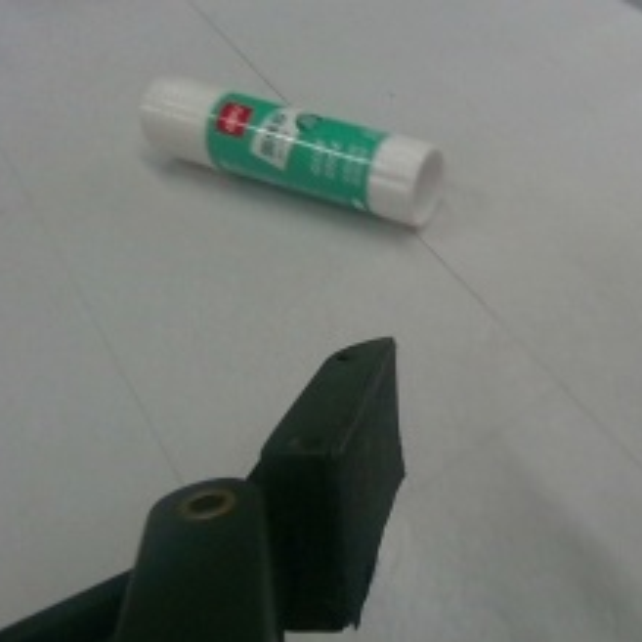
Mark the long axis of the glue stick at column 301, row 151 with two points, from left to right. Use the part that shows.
column 141, row 103 and column 438, row 193

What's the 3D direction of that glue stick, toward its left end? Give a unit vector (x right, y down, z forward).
x=-0.85, y=-0.31, z=0.44

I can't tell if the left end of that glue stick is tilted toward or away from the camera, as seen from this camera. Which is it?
Away from the camera

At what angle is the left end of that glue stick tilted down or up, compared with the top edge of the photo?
17° up

